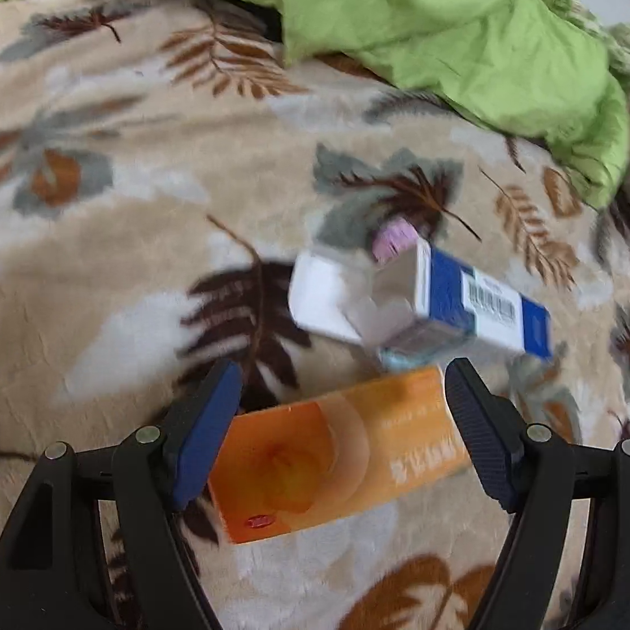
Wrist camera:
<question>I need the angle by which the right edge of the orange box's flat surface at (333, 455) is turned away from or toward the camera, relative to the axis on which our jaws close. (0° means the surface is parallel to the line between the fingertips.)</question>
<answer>Away by 17°</answer>
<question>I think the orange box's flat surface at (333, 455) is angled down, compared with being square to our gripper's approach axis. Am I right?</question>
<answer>No</answer>
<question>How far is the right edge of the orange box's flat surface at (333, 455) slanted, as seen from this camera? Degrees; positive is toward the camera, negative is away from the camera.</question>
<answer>-16</answer>
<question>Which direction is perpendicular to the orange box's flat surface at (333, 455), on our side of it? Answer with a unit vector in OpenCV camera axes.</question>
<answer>(0.24, -0.32, -0.92)</answer>
